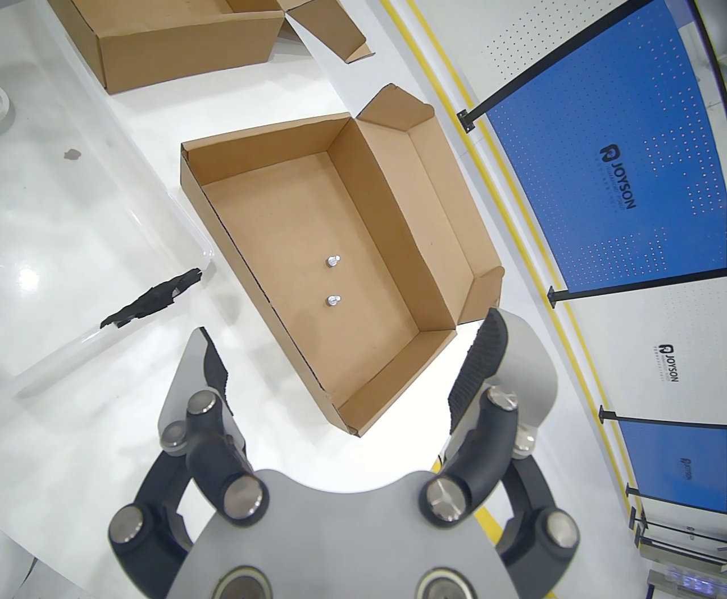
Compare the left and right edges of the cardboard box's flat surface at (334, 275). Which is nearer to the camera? Left.
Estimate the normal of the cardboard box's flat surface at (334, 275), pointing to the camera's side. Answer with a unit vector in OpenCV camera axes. [0.55, -0.12, -0.83]
